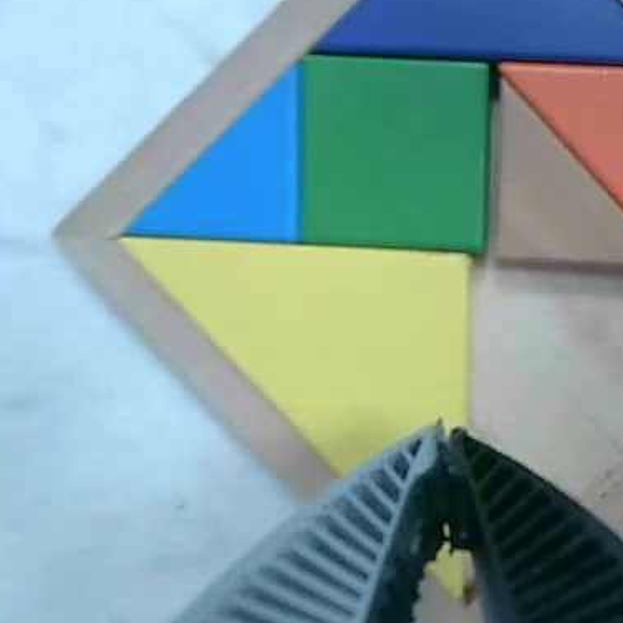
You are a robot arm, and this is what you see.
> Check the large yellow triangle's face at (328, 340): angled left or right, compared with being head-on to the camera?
Left
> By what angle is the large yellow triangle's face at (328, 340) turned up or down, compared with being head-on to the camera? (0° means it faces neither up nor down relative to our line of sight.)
Down by 7°
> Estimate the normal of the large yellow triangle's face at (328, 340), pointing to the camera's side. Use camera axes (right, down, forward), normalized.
[-0.28, 0.08, -0.96]
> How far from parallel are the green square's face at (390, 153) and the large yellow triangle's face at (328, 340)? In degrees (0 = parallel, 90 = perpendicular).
0°
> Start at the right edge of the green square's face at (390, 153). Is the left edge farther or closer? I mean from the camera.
Farther
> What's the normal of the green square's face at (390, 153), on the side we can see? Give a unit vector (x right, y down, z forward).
[-0.28, 0.08, -0.96]
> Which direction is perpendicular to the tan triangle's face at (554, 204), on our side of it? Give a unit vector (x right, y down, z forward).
[-0.26, 0.09, -0.96]
